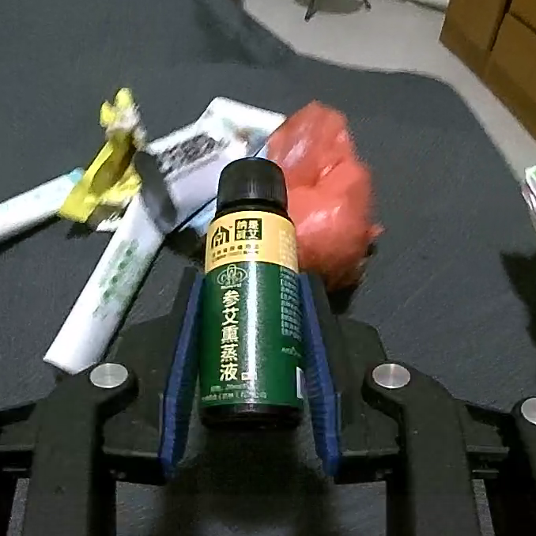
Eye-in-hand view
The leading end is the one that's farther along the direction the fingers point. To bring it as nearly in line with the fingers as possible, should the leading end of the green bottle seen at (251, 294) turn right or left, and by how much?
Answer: turn it 4 degrees left
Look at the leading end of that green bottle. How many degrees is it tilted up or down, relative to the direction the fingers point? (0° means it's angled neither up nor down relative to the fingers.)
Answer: 34 degrees up
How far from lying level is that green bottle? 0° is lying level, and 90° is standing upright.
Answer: 8 degrees
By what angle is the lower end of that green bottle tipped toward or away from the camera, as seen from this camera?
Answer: 28 degrees toward
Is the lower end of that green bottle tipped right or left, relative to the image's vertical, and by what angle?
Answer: 4 degrees left
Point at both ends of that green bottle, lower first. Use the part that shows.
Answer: (242, 428) and (259, 158)
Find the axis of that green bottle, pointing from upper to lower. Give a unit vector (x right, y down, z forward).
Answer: x=-0.04, y=0.88, z=-0.48
